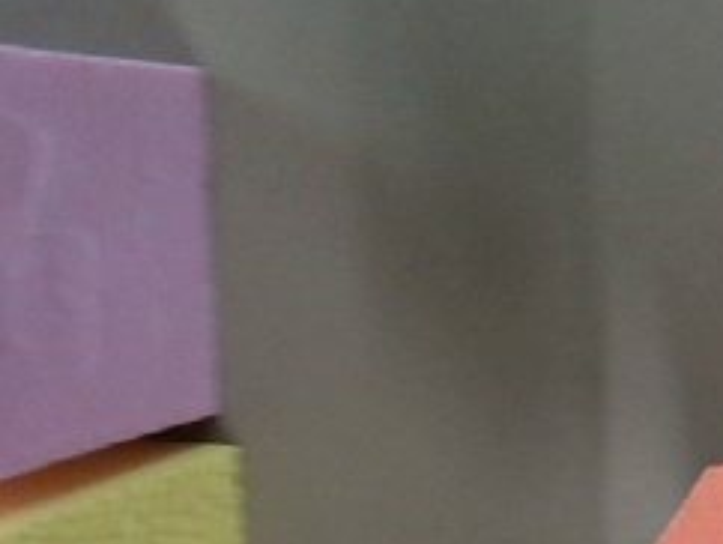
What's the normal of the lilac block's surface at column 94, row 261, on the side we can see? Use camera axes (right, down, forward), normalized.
x=0.87, y=0.05, z=-0.50

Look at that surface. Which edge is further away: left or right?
The right edge.

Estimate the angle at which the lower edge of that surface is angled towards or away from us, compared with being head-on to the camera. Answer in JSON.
{"direction": "away", "degrees": 4}

